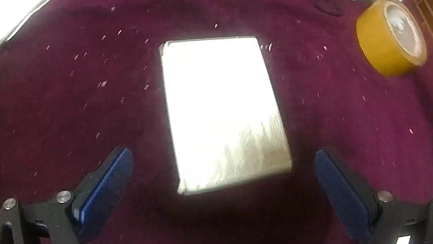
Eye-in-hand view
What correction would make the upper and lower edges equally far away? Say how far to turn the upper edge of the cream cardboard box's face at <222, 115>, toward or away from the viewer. turn it toward the viewer by 16°
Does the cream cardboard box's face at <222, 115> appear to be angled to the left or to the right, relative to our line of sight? right
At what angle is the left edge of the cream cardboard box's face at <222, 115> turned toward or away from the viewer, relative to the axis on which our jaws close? toward by 10°
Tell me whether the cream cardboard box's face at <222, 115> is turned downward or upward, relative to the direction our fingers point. up
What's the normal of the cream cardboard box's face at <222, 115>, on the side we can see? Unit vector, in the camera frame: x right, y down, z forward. x=0.15, y=-0.25, z=-0.96
